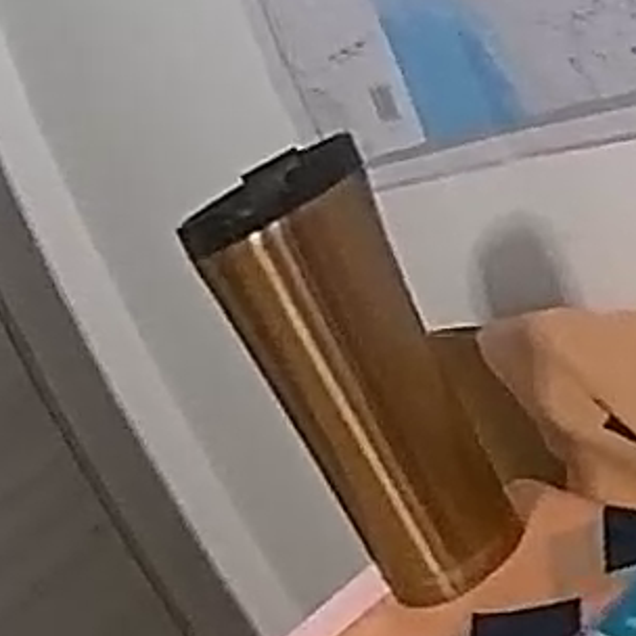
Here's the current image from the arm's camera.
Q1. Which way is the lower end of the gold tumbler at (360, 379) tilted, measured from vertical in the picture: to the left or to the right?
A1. right

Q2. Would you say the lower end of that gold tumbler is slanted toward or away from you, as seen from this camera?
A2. away

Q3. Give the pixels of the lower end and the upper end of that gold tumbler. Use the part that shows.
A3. (466, 591) and (265, 163)

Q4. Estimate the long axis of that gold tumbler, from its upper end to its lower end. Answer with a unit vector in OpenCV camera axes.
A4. (0.43, 0.87, 0.22)

